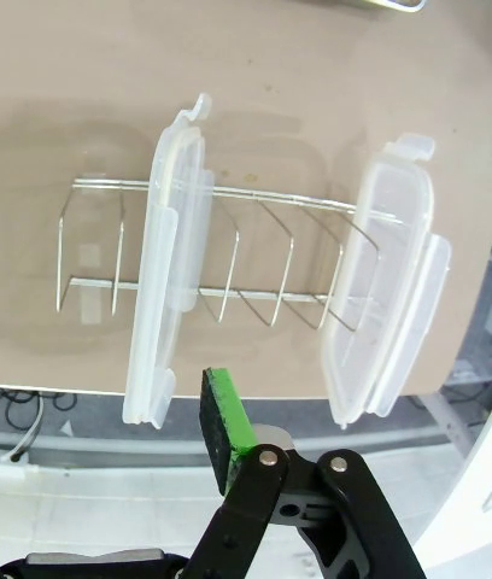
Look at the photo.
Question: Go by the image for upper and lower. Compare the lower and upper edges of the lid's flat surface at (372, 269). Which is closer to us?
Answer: the lower edge

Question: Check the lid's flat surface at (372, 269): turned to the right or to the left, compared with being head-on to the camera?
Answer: to the left

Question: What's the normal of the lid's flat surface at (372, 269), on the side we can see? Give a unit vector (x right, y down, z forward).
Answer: [-0.97, -0.18, -0.14]

